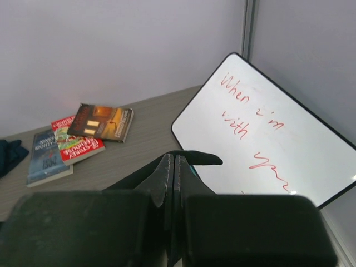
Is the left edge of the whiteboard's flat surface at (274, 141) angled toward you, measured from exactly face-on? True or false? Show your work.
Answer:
Normal (right, down, forward): x=-0.68, y=-0.21, z=-0.70
Result: false
